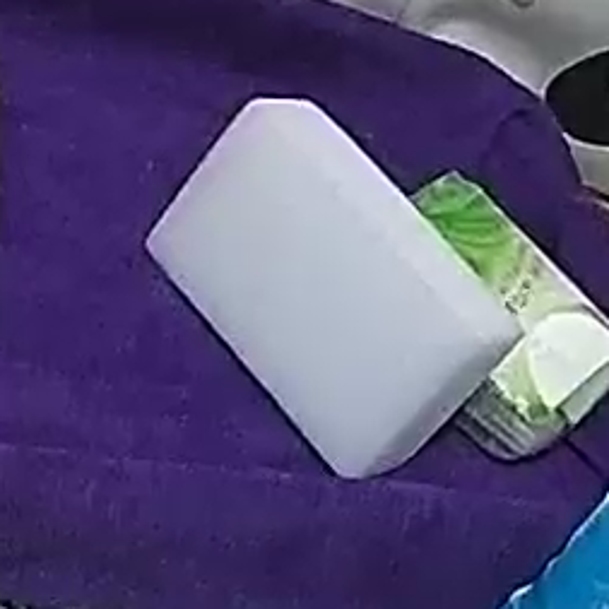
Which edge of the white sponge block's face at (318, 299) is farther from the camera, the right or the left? Left
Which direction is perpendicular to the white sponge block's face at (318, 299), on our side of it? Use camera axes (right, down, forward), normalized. x=-0.47, y=0.07, z=-0.88
